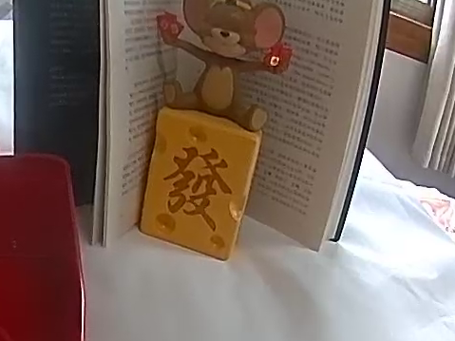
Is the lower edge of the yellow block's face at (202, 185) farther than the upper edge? yes
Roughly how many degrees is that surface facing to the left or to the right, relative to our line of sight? 10 degrees to the left
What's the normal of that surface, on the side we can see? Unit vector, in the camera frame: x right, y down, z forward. (-0.13, 0.23, -0.96)
